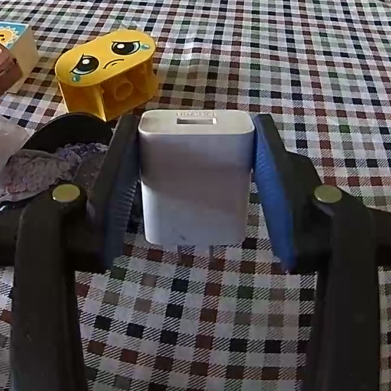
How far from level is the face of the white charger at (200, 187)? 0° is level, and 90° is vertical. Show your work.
Normal (right, down, forward): (0.01, 0.56, -0.83)
Up: (0.00, -0.48, -0.88)
Result: 63°
